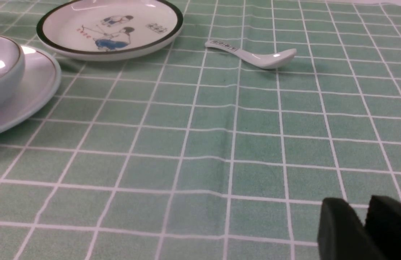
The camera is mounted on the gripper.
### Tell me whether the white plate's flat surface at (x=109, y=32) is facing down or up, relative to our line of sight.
Up.

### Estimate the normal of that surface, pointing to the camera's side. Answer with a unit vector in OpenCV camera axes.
(-0.02, -0.72, -0.69)

